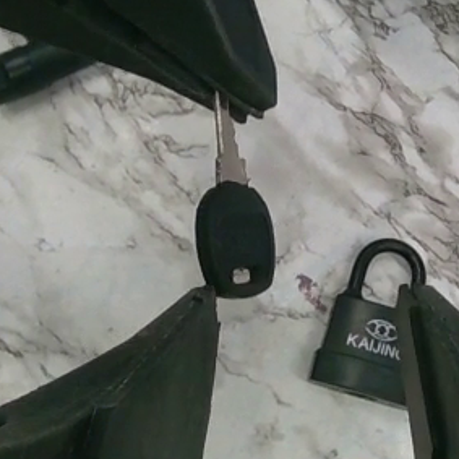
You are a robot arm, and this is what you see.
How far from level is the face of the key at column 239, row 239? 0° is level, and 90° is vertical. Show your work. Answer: Normal (right, down, forward): (0.69, -0.08, -0.71)
Up: (-0.02, -0.24, -0.97)
Result: 46 deg.
